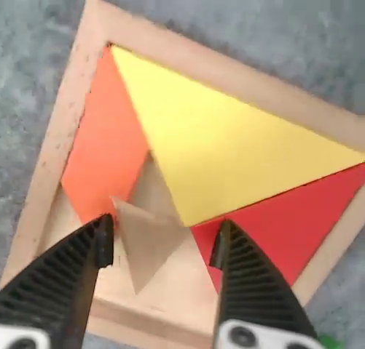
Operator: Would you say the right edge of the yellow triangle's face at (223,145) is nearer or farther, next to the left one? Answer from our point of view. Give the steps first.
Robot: Normal (right, down, forward): (0.07, 0.31, -0.95)
Result: Farther.
